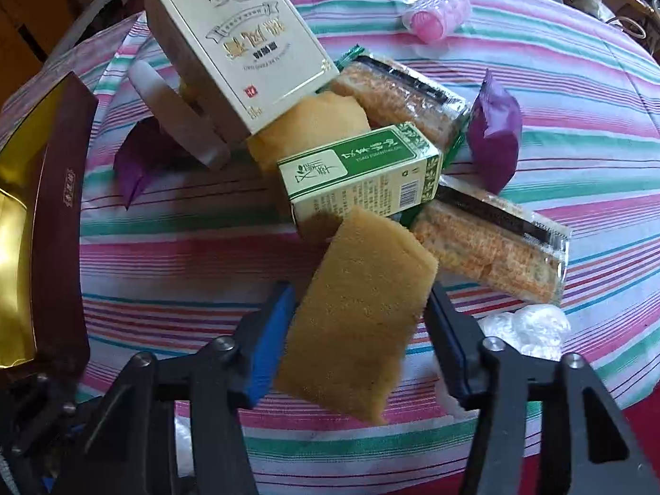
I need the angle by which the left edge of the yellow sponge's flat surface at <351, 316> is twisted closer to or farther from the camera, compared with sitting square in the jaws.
5 deg farther
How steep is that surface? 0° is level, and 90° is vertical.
11 deg
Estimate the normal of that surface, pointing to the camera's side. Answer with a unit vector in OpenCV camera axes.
x=-0.17, y=-0.07, z=-0.98
